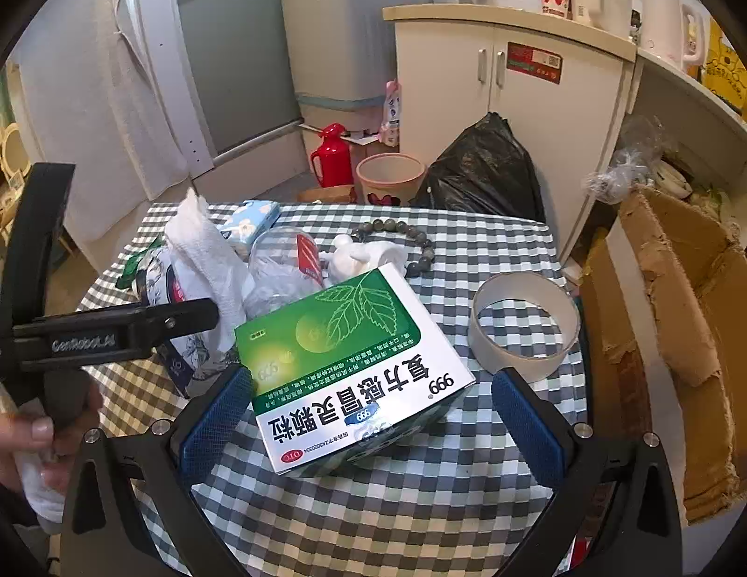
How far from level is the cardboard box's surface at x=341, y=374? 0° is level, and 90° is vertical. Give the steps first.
Normal (right, down, forward): [-0.07, -0.60, -0.80]
Up: [-0.08, -0.62, -0.78]
Result: 2°.
